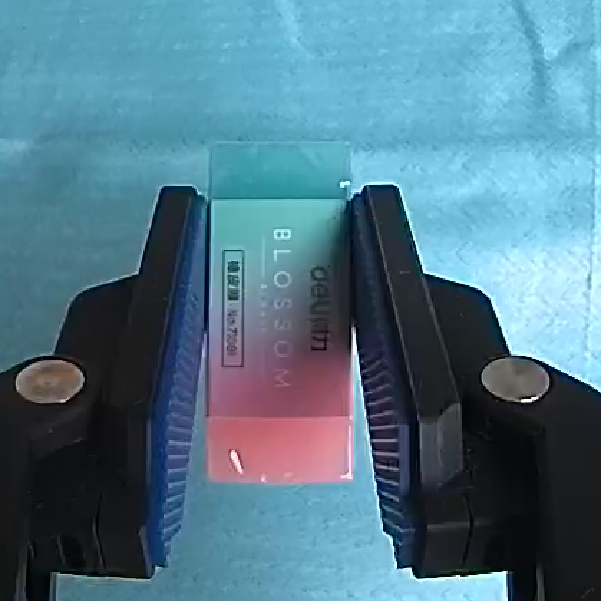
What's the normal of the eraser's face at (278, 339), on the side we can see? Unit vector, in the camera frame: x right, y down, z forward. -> [0.08, 0.14, -0.99]
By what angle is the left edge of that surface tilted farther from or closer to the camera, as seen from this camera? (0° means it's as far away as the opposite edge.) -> Closer by 3°
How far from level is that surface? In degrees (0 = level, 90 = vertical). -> 31°
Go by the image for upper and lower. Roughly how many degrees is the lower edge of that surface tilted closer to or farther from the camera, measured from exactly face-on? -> Farther by 11°
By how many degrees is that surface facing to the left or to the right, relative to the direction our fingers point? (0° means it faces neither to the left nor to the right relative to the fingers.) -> Right by 3°
